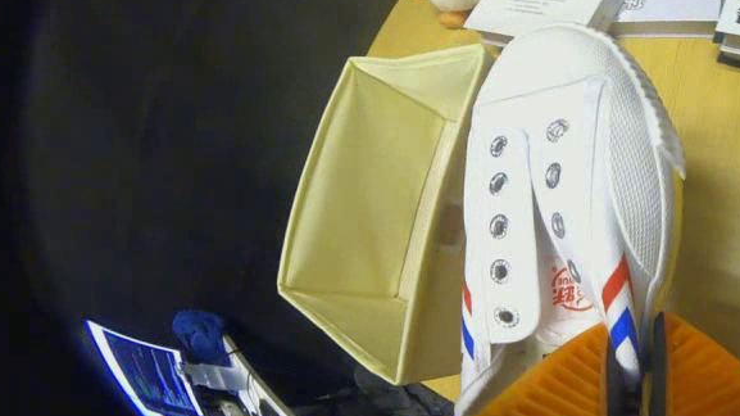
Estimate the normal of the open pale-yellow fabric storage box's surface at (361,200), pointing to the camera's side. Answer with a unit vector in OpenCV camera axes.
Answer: x=0.53, y=0.16, z=-0.83
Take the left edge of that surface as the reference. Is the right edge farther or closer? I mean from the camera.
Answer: farther
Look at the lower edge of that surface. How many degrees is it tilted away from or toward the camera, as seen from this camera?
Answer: 10° away from the camera
